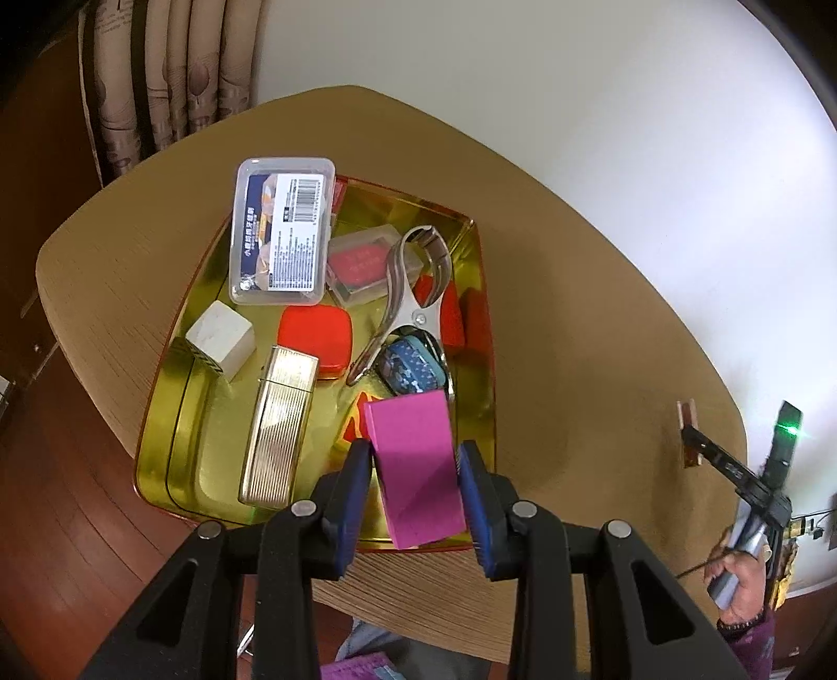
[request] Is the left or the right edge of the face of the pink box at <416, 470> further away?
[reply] The right edge.
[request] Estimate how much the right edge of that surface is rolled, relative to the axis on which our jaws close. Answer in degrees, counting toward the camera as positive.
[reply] -11
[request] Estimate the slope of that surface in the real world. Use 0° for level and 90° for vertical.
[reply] 19 degrees.
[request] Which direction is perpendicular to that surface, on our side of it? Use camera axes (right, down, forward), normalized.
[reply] [0.22, -0.19, -0.96]
